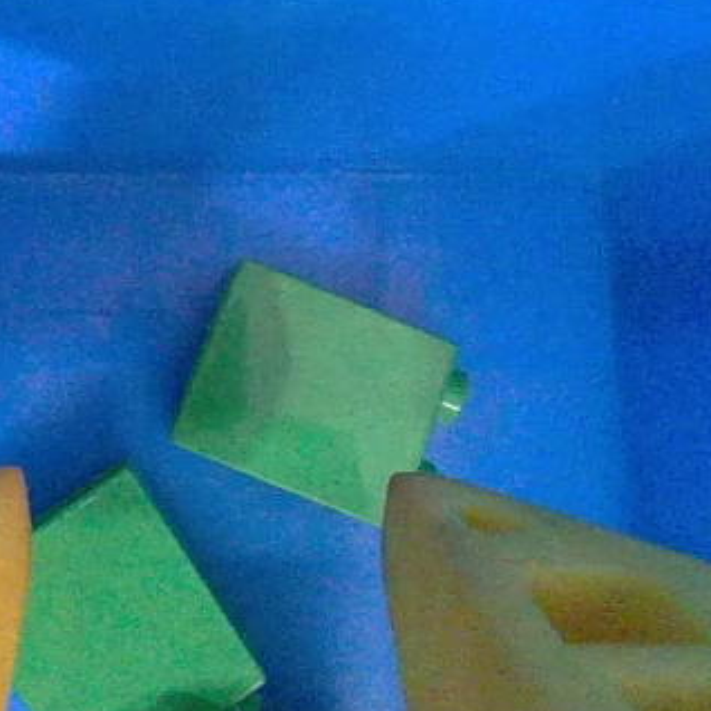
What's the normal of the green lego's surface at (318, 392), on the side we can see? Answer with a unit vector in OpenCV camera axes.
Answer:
(0.18, -0.02, -0.98)
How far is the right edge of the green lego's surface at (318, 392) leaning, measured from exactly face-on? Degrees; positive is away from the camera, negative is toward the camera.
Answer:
8
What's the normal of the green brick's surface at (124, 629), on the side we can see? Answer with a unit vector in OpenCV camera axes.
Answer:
(0.19, 0.01, -0.98)
